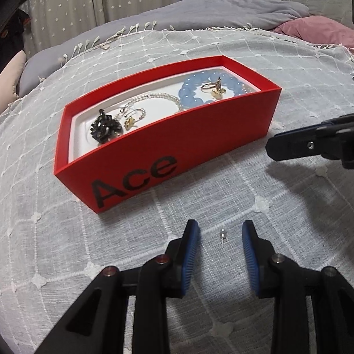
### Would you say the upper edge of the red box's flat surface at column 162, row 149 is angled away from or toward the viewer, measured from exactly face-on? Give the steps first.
Normal (right, down, forward): x=0.42, y=0.71, z=-0.56
Result: toward

